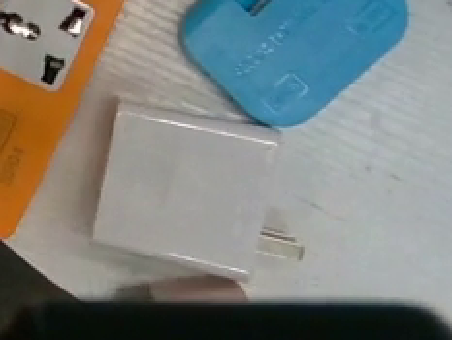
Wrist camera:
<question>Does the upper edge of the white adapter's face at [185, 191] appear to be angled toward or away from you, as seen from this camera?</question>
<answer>toward</answer>
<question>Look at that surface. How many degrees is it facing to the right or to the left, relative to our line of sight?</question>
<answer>6° right</answer>
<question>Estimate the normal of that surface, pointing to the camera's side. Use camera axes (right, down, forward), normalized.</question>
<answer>[0.16, 0.14, -0.98]</answer>
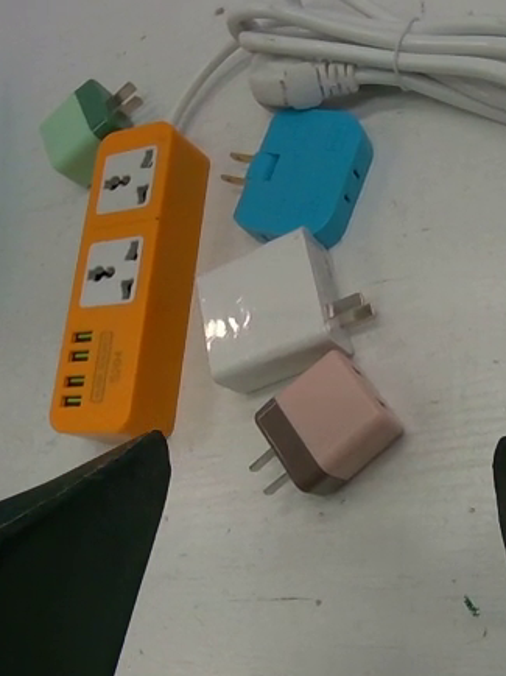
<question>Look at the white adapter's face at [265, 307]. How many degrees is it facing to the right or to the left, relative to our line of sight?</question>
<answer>30° left</answer>
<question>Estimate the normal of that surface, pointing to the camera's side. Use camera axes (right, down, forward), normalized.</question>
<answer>[-0.49, -0.30, -0.82]</answer>
